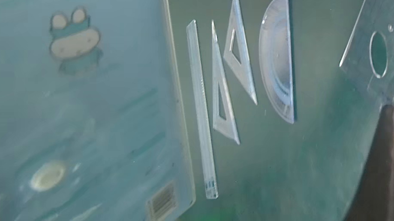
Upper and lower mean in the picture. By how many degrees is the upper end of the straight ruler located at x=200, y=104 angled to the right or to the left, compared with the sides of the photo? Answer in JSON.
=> {"direction": "left", "degrees": 7}
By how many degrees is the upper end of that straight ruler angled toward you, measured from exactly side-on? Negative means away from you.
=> -7
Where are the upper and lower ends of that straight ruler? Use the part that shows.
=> x=190, y=20 and x=212, y=200
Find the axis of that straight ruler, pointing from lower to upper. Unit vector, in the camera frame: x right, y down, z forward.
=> x=-0.23, y=-0.97, z=0.11
